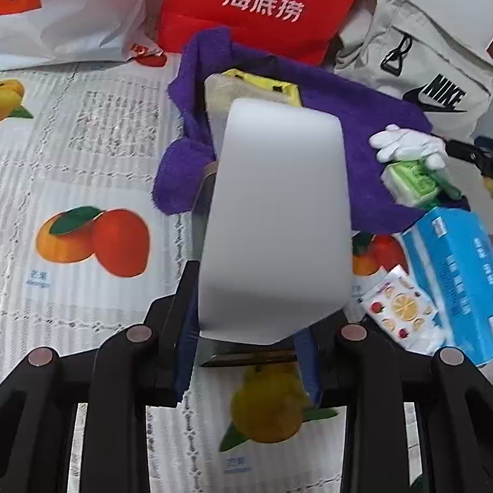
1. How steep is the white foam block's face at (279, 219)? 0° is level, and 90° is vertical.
20°
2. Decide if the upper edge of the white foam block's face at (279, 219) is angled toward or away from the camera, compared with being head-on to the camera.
Away
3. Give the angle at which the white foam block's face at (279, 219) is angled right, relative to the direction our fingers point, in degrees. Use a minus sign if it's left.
-1
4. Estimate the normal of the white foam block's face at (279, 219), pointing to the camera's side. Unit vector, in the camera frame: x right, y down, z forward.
[0.01, -0.33, -0.95]
